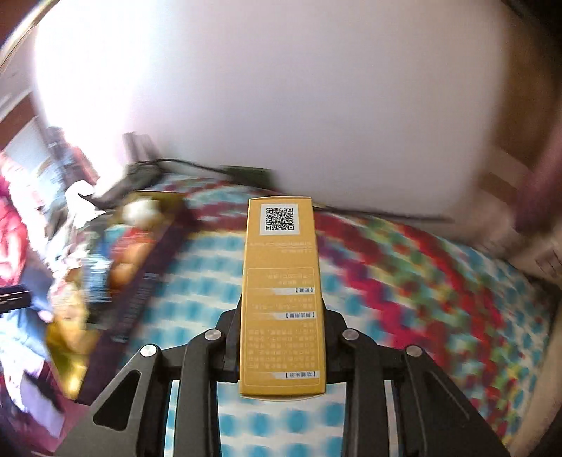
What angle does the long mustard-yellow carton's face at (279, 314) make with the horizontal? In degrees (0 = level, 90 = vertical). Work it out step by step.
Normal (right, down, forward): x=-0.03, y=-0.60, z=-0.80
Up: x=-0.17, y=-0.65, z=-0.74
Result: 9°.
